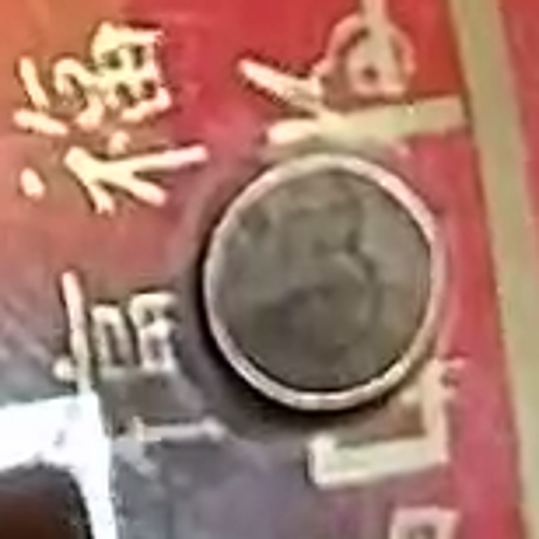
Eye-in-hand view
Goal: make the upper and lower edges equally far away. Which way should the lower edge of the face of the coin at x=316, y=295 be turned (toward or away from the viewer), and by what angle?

Turn it away from the viewer by 9°

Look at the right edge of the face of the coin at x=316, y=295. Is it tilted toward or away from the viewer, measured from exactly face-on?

Away from the viewer

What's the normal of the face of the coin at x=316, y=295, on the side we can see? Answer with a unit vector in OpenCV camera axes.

(0.22, -0.16, -0.96)

